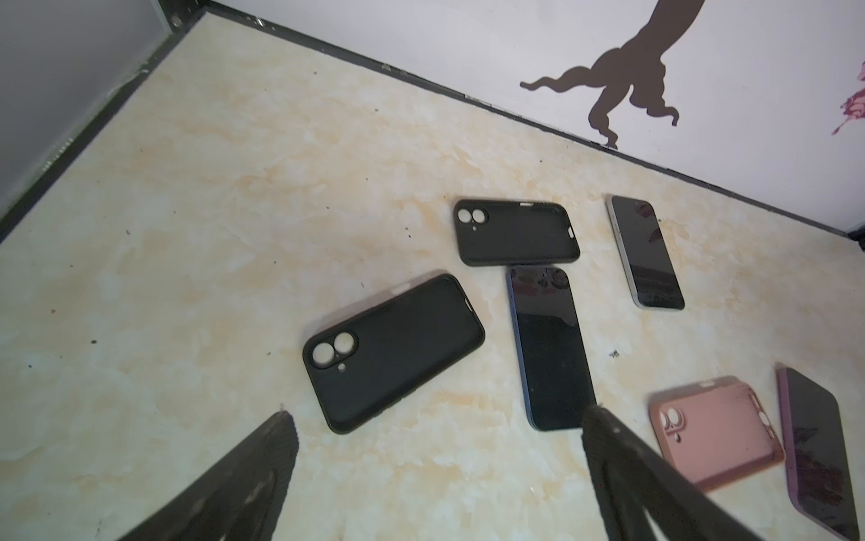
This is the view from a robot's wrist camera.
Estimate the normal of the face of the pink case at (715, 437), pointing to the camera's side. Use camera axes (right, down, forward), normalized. (0.24, -0.39, -0.89)
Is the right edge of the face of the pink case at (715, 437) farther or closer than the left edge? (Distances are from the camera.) farther
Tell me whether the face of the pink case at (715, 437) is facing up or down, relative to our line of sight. up
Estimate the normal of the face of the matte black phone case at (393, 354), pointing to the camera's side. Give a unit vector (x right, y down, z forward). (0.23, -0.39, -0.89)
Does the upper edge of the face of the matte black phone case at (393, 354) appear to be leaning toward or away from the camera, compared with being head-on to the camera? away from the camera
